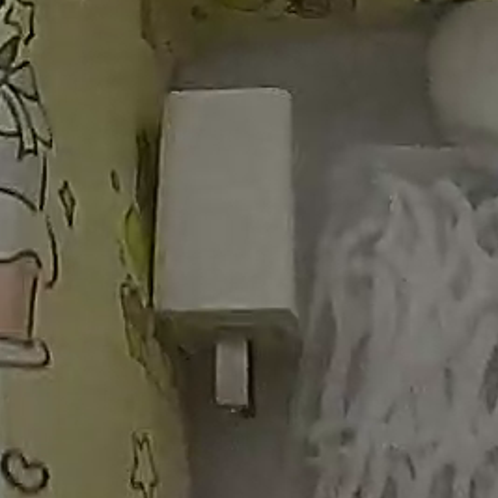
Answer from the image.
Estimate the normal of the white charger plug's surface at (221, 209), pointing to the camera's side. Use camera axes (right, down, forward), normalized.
x=-0.13, y=-0.34, z=-0.93
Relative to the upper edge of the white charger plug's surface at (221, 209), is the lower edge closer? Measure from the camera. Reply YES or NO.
YES
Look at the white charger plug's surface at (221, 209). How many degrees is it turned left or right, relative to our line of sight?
left by 10 deg
